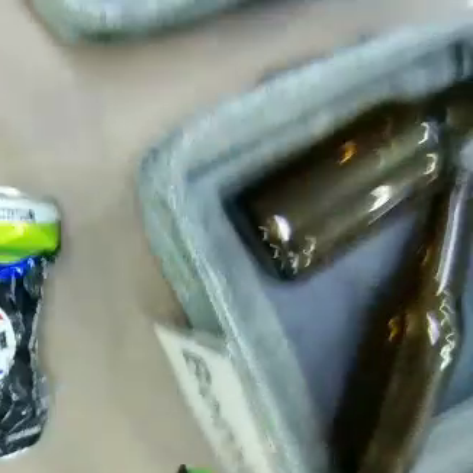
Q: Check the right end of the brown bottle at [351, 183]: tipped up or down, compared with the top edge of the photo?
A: up
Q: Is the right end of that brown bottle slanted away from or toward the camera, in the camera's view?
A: away from the camera
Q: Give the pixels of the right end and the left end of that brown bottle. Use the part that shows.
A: [444, 114] and [255, 251]
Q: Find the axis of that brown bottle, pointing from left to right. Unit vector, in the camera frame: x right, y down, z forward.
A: (0.81, -0.57, 0.12)
